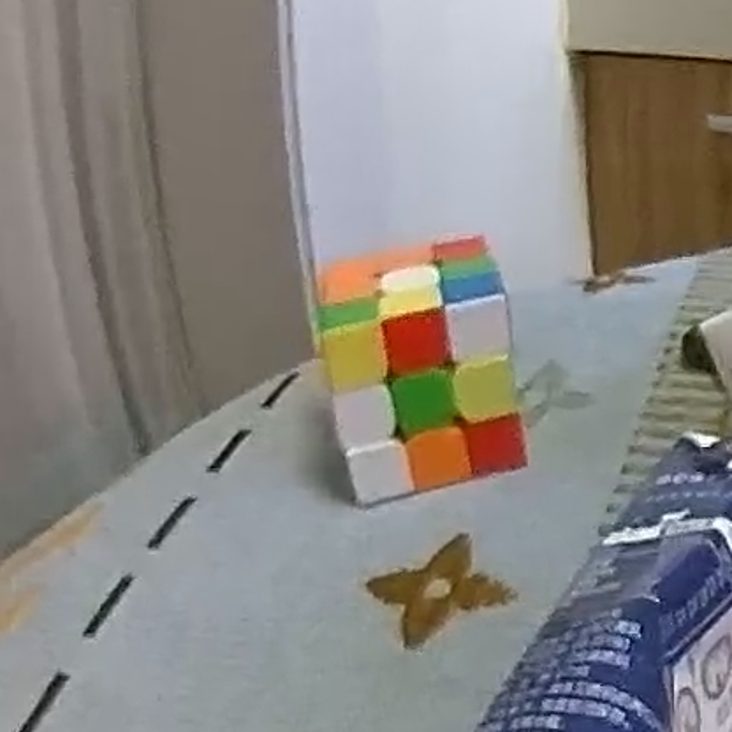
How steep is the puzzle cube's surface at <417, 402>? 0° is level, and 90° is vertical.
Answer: 88°
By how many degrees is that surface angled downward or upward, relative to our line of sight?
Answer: 24° down
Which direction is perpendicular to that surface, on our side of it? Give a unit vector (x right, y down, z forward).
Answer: [0.02, 0.38, -0.93]
